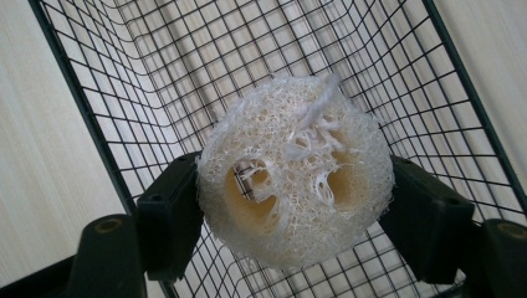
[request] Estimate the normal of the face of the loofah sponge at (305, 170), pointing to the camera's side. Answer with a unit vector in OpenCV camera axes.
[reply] x=0.02, y=0.19, z=-0.98
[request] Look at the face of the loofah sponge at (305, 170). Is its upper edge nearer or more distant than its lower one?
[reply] Nearer
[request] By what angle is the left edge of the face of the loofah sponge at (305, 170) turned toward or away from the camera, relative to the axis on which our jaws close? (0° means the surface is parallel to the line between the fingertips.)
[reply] Toward by 1 degree
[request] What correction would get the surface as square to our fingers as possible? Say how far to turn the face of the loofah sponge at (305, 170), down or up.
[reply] Turn it down by 7 degrees
